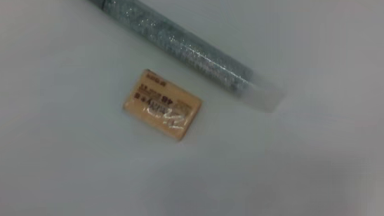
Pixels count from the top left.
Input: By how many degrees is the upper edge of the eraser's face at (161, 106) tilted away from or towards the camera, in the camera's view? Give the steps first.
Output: Normal (right, down, forward): [0.00, -0.17, -0.98]
Result: Away by 10 degrees
